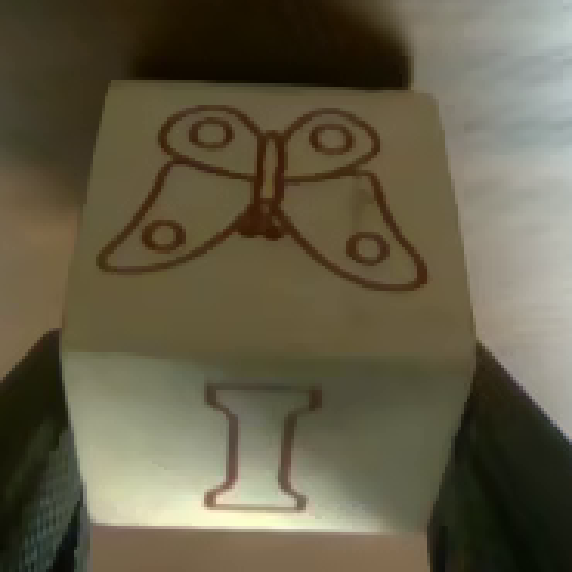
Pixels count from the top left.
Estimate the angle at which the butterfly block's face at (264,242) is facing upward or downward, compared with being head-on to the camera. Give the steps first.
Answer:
Normal (right, down, forward): x=0.05, y=-0.58, z=-0.81
Result: Upward by 38 degrees
